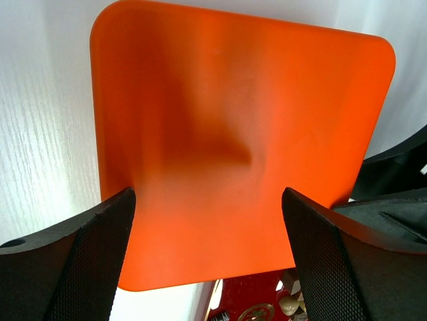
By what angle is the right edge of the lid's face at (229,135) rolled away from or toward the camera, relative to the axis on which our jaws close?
16 degrees away

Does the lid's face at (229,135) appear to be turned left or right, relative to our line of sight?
Right

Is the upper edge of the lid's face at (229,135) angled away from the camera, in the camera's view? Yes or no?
No

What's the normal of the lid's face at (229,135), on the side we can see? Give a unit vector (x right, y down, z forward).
x=0.29, y=0.41, z=-0.87

